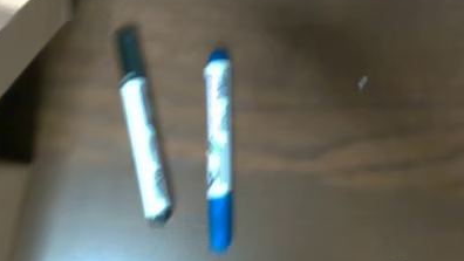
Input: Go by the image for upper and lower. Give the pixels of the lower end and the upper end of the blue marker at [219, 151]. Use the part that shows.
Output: [220, 252] and [218, 49]
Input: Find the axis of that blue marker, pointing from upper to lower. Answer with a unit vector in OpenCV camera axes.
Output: [0.01, 1.00, -0.09]
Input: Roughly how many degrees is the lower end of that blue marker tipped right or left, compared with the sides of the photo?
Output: 0 degrees.
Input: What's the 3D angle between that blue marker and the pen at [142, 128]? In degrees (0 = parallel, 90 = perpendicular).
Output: 10 degrees.
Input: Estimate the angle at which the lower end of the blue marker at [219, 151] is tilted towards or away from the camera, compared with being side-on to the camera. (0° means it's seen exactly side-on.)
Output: Towards the camera by 2 degrees.
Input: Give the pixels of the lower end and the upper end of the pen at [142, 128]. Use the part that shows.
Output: [158, 224] and [125, 27]
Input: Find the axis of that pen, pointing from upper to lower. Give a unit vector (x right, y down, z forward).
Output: [0.18, 0.98, -0.11]
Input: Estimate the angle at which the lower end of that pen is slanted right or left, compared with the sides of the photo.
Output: Right by 10 degrees.
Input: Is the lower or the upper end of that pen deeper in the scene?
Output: The upper end.
